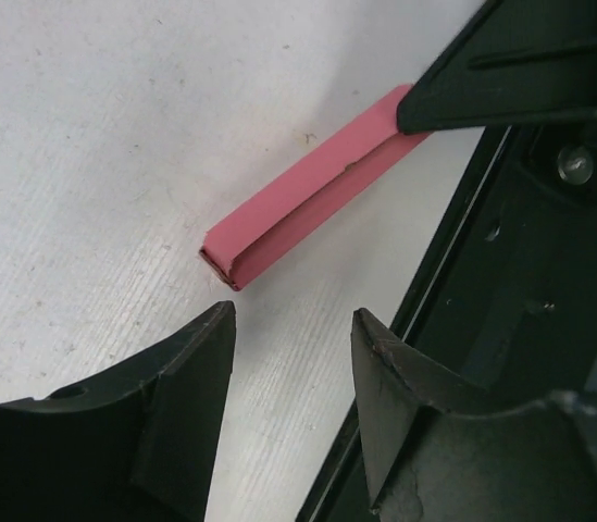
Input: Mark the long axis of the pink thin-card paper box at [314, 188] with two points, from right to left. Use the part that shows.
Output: [421, 100] and [214, 270]
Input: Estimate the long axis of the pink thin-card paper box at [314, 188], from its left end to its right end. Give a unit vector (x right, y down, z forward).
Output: x=0.75, y=-0.64, z=0.15
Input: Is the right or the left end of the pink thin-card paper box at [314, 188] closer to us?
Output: the left end
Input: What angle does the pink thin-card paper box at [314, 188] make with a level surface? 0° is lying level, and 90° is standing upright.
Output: 2°
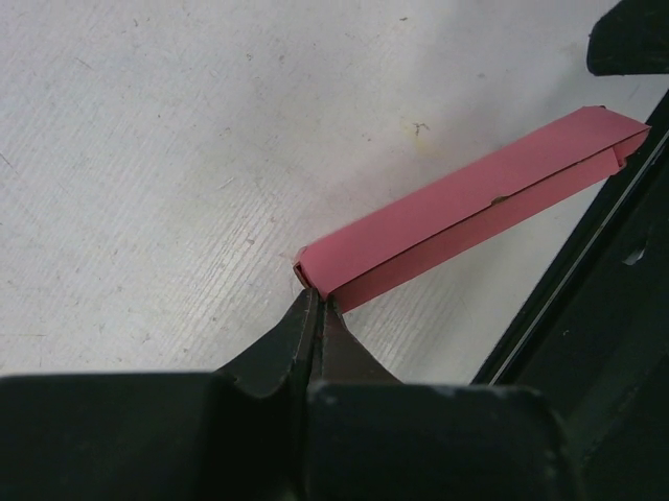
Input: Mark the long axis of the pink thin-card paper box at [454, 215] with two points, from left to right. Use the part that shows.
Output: [305, 290] and [643, 118]
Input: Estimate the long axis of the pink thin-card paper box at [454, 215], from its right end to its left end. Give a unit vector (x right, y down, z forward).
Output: x=-0.89, y=0.45, z=-0.11
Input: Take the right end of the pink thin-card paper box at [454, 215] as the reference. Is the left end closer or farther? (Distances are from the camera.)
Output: closer
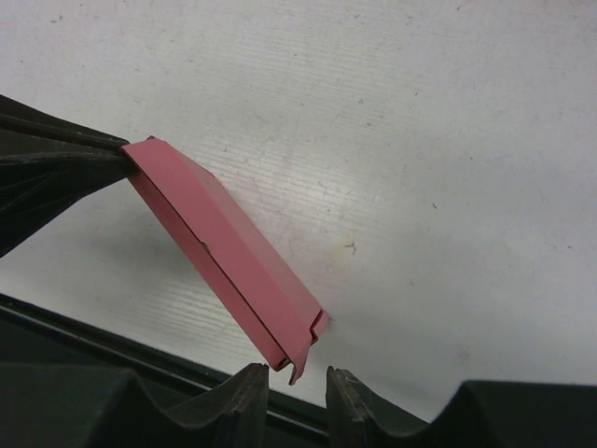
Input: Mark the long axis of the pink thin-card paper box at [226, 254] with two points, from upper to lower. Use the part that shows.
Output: [136, 138] and [313, 365]
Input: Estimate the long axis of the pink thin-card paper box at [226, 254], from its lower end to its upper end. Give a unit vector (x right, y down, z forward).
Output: x=-0.63, y=-0.77, z=0.12
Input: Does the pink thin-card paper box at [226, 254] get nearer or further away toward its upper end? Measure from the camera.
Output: further away
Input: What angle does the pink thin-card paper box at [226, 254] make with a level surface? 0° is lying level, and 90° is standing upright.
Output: 1°
